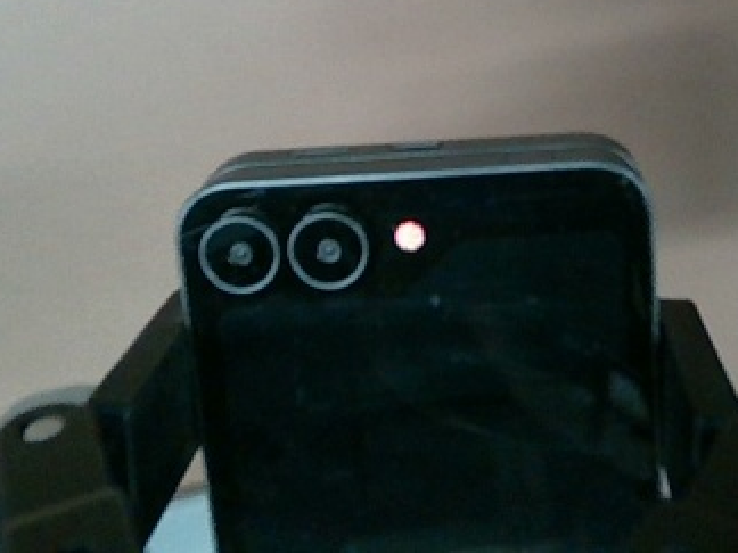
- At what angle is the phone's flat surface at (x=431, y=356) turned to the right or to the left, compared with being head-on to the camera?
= To the left by 4 deg
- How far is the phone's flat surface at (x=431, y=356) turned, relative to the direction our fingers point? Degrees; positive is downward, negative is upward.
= 1
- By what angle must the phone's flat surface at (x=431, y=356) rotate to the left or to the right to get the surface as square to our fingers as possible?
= 0 deg
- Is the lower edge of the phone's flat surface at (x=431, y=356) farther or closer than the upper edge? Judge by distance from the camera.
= Farther
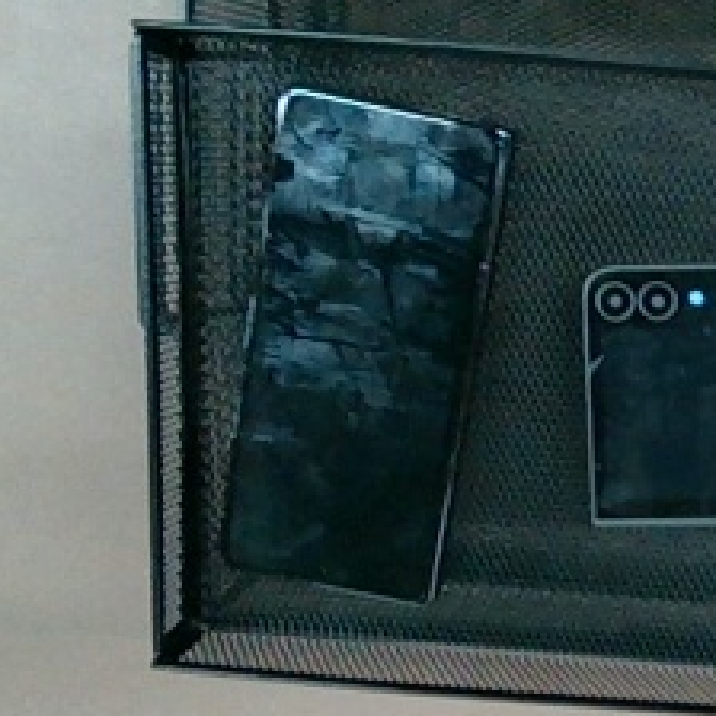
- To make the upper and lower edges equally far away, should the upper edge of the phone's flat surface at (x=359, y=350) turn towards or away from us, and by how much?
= Turn it away from us by 10 deg
